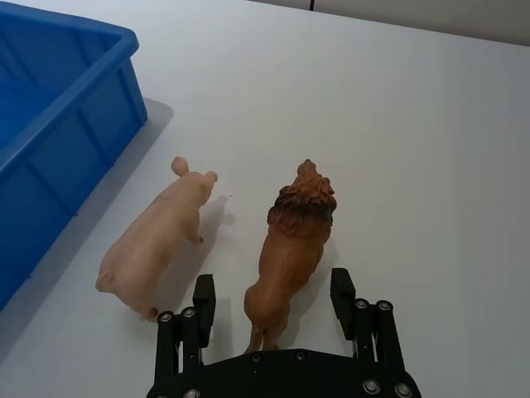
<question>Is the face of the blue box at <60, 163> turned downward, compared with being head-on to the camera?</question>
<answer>yep</answer>
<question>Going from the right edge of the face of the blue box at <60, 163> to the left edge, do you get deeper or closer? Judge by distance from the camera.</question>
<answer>closer</answer>
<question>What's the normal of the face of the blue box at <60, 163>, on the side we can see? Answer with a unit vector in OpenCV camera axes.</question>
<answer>x=0.95, y=0.30, z=-0.08</answer>
